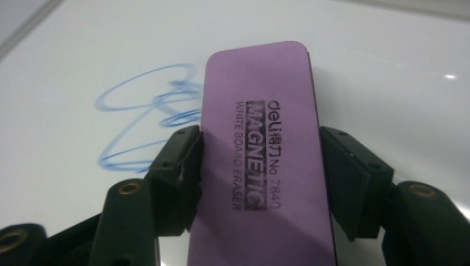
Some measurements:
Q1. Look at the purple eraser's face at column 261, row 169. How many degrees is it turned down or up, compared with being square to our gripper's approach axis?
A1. Up by 38°.

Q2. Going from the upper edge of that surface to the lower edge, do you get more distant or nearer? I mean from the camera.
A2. Nearer.

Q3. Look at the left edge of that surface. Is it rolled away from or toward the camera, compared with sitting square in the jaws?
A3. Away.

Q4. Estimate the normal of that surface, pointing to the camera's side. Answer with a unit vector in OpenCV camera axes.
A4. x=-0.18, y=-0.35, z=-0.92

